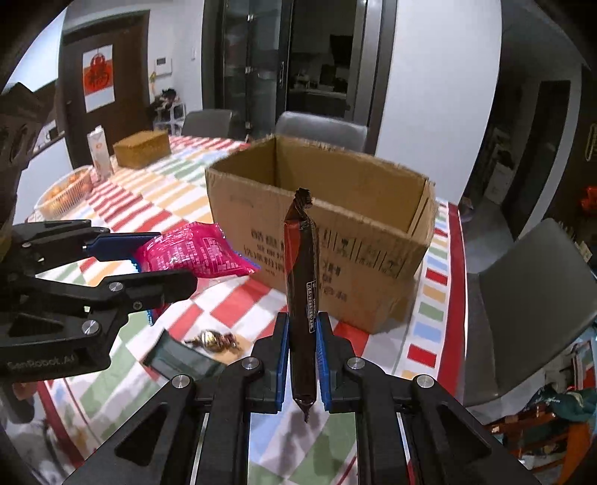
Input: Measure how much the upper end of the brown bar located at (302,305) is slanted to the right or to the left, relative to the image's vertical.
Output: 1° to the left
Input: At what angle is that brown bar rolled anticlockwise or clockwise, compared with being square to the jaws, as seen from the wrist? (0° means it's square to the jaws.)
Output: 1° anticlockwise
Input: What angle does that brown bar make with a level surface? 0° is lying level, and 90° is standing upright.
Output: 48°
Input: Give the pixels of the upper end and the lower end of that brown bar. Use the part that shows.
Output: (299,188) and (305,421)
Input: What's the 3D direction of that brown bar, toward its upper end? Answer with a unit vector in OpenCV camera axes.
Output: [-0.02, -1.00, -0.01]
